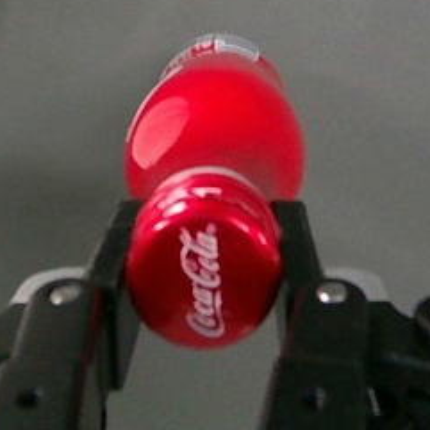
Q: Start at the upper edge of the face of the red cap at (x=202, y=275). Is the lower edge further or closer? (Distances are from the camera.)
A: Further
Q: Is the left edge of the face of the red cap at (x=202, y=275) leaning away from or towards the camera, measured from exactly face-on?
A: Away from the camera
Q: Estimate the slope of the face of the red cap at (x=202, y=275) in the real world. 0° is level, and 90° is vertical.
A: 13°
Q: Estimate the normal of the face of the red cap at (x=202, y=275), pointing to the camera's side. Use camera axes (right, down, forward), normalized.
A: x=-0.12, y=0.48, z=-0.87
